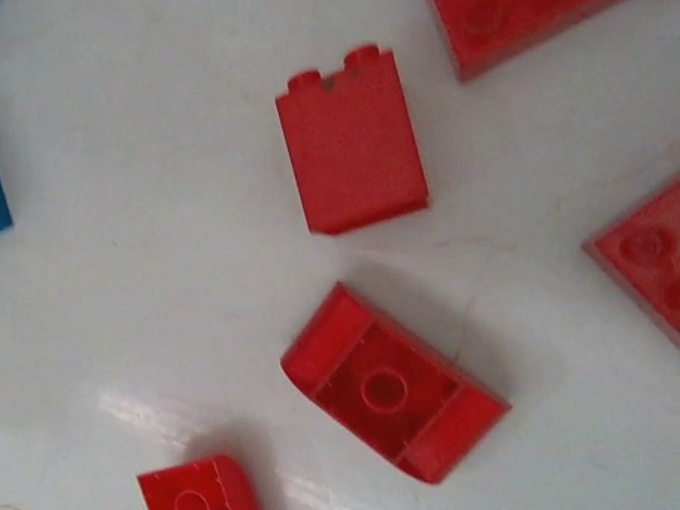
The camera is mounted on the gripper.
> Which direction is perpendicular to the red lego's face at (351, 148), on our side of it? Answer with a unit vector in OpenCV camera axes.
x=-0.17, y=-0.01, z=-0.99
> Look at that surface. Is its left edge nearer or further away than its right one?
Further away
